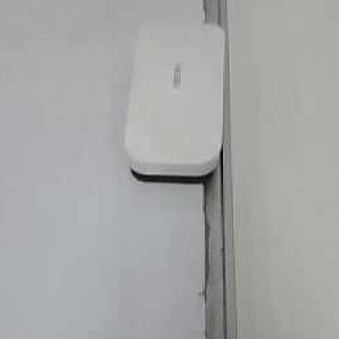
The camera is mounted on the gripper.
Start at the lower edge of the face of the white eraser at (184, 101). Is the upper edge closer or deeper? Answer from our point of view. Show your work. Normal (right, down, forward): x=-0.03, y=-0.65, z=-0.76
Result: Deeper.
